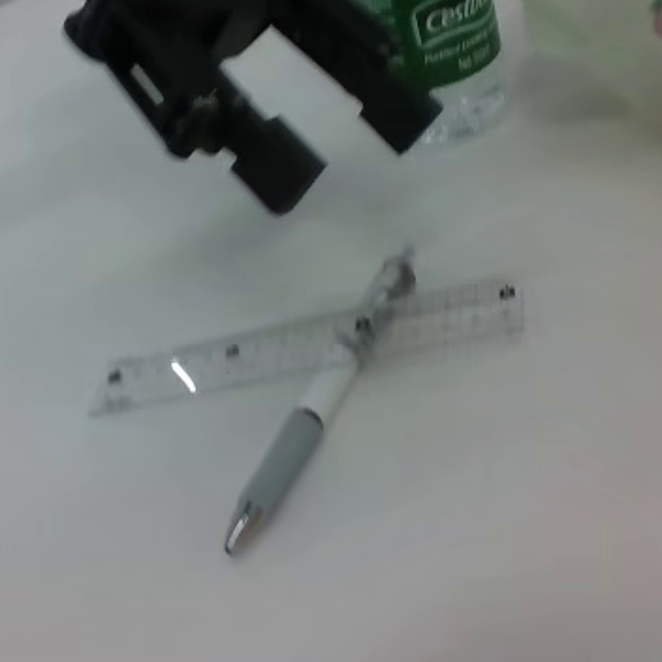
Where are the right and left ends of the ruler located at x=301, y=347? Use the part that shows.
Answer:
x=522, y=299 and x=87, y=394
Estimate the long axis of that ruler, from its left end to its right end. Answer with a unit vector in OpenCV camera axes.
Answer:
x=0.97, y=-0.22, z=-0.13
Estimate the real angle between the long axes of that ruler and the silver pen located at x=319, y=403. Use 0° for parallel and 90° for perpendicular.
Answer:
64°
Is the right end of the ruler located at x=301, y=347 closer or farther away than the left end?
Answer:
Closer
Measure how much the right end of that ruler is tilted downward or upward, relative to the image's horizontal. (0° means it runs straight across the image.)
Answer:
12° up
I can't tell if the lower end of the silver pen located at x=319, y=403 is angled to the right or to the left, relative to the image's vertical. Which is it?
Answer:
Left
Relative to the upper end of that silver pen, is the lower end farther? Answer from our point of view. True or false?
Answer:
False
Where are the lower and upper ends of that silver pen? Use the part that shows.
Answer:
x=228, y=554 and x=409, y=256
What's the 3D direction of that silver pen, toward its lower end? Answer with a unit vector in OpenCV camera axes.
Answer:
x=-0.40, y=0.62, z=-0.68
